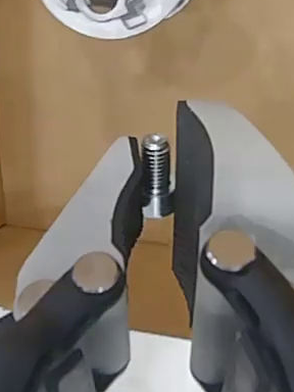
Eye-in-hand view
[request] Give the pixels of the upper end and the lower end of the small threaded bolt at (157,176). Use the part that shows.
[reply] (156,133) and (159,219)
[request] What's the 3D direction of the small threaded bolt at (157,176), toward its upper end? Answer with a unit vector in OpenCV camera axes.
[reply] x=-0.04, y=-0.99, z=-0.13
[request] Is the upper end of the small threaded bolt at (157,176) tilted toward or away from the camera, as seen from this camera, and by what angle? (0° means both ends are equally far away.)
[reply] 6° toward the camera
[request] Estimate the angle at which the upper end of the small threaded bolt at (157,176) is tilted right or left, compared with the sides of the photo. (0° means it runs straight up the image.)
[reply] 2° left
